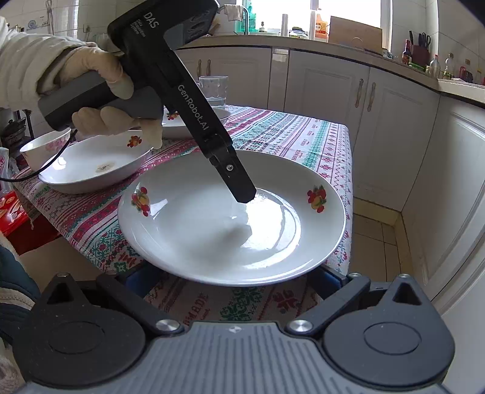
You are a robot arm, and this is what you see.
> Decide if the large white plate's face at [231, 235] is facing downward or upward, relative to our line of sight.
Up
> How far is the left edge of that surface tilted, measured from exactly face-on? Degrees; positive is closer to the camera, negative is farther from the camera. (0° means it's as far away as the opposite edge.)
2
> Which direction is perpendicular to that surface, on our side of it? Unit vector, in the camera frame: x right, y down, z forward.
(0.05, -0.81, -0.59)
